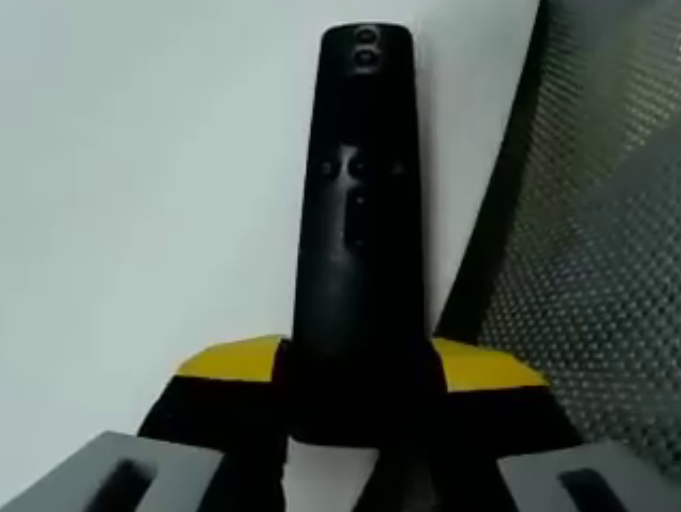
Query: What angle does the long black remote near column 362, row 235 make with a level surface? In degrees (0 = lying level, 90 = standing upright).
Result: 2°
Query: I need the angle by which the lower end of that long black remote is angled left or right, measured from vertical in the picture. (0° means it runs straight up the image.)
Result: 1° left
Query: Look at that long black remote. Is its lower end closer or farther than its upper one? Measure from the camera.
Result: closer
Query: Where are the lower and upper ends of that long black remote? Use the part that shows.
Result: column 357, row 445 and column 367, row 23
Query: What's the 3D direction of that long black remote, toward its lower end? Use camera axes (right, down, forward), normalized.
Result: [-0.04, 0.97, -0.26]
